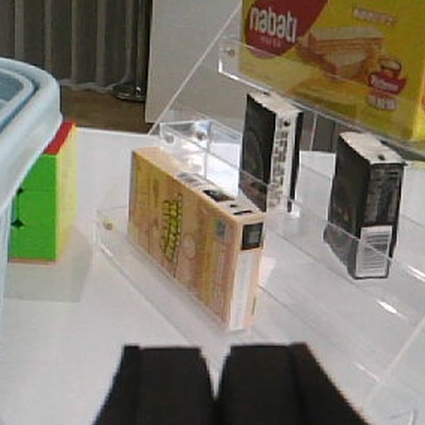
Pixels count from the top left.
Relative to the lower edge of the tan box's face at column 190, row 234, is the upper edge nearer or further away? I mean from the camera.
Nearer

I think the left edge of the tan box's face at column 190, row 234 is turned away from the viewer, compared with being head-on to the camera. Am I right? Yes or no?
Yes

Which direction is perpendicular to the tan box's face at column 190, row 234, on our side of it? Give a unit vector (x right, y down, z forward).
(-0.84, 0.13, -0.53)

